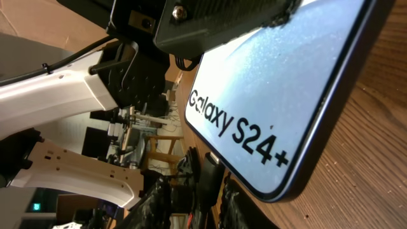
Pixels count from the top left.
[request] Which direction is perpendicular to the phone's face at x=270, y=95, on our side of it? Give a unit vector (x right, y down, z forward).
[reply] [-0.85, -0.20, -0.49]
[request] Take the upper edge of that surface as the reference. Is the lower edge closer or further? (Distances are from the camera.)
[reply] closer
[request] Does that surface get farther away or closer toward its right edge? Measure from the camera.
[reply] closer
